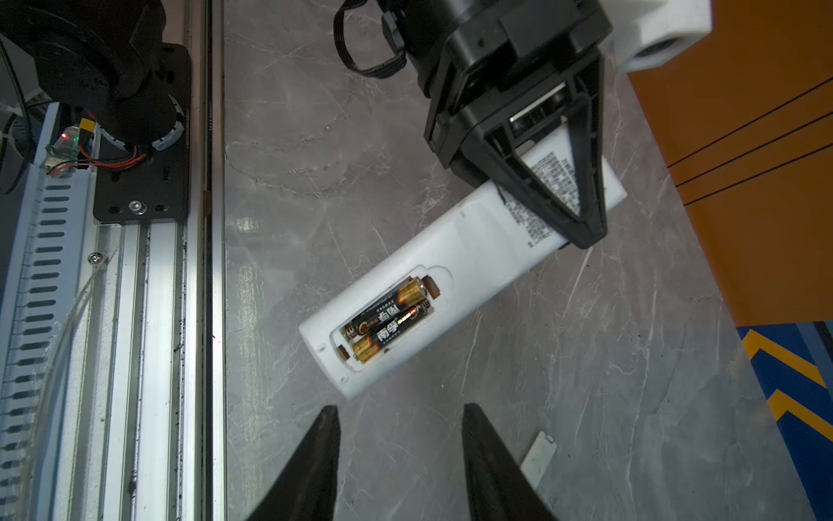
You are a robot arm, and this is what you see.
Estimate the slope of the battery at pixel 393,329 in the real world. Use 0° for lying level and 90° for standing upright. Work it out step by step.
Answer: Ends: left 355,356; right 429,303
Axis, right to left (right, down, forward): (-0.83, 0.56, 0.03)
Up: (0.30, -0.28, -0.91)
Result: 25 degrees
